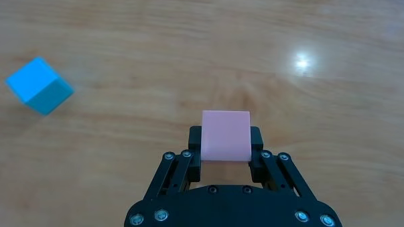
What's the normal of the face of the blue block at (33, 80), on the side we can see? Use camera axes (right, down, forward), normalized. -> [-0.02, -0.31, -0.95]
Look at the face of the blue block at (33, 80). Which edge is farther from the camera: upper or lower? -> Upper
